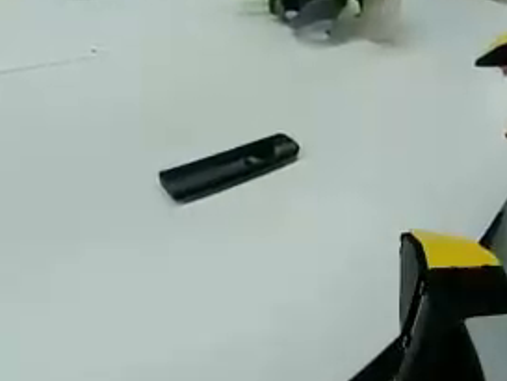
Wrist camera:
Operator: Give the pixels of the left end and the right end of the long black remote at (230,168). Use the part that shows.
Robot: (163,190) and (297,143)
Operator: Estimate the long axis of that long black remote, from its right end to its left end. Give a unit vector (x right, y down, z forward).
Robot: [-0.81, 0.33, -0.49]
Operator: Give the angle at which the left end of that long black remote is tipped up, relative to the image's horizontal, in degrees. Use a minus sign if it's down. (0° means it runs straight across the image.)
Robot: -20
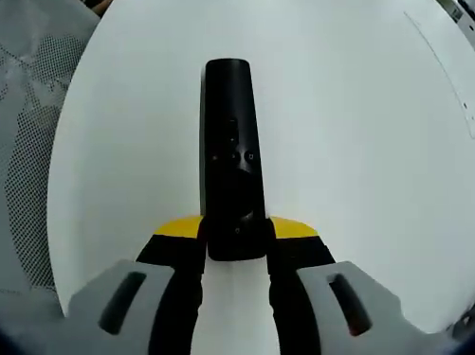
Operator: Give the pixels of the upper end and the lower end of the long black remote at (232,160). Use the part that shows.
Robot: (227,59) and (239,260)
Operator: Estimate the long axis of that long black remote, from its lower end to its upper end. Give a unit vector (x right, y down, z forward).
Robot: [-0.06, -0.99, 0.13]
